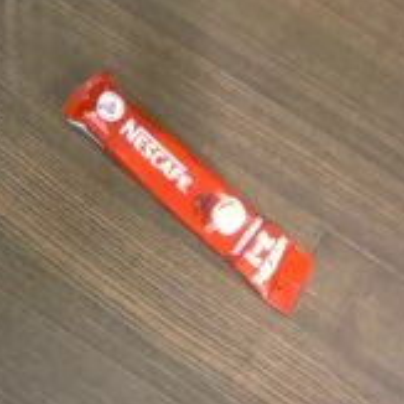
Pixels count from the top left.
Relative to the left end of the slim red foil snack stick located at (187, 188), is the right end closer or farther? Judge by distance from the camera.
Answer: Farther.
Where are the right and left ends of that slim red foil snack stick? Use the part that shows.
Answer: (307, 292) and (77, 92)
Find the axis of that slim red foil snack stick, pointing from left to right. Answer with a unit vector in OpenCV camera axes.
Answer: x=0.74, y=0.64, z=0.22
